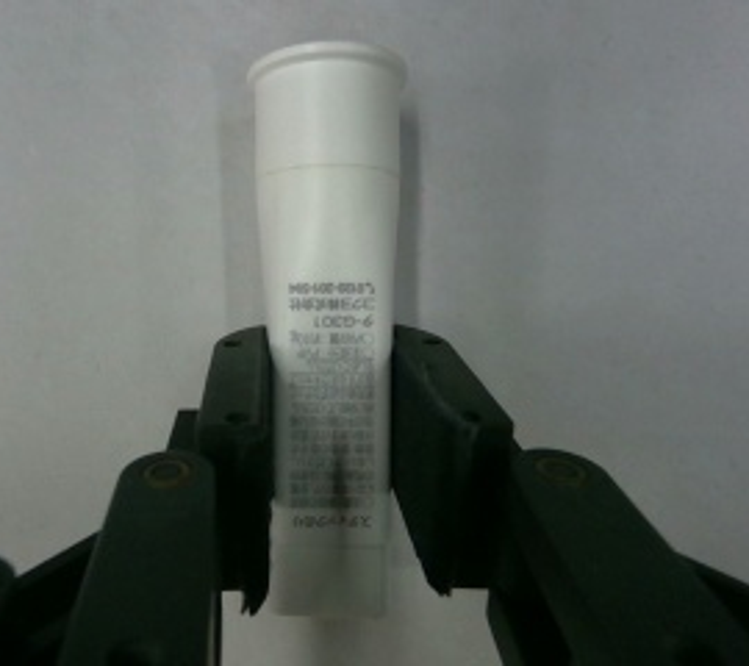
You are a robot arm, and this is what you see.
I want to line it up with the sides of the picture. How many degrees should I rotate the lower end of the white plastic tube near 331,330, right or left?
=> 0 degrees
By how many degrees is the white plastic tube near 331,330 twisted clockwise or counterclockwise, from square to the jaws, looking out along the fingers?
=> counterclockwise by 1 degree
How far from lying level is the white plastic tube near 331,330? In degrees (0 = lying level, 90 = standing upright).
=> 8 degrees
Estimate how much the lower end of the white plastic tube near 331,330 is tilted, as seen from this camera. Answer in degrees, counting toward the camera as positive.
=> -8
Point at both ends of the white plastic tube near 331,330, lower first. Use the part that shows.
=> 332,616 and 329,42
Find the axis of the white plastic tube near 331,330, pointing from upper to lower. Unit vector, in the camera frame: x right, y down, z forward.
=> (0.00, 0.99, 0.12)
